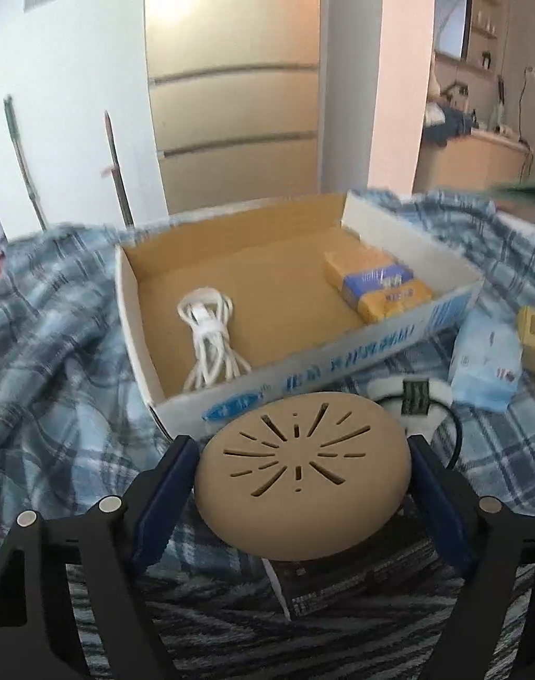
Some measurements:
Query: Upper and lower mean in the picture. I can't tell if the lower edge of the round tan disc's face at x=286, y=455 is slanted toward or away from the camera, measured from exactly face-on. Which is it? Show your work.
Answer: Normal (right, down, forward): x=-0.17, y=-0.88, z=-0.44
Result: Toward
